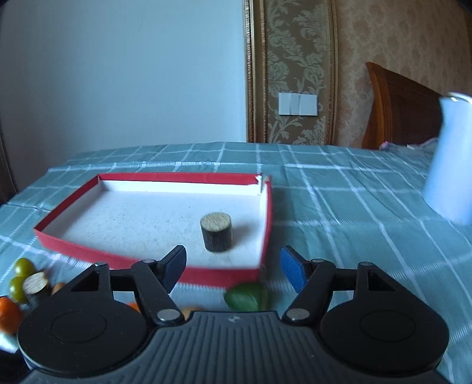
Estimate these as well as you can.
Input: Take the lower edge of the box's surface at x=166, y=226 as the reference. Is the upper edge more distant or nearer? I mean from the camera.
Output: more distant
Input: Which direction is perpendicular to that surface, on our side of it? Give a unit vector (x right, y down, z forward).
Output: (-0.02, -0.86, -0.50)
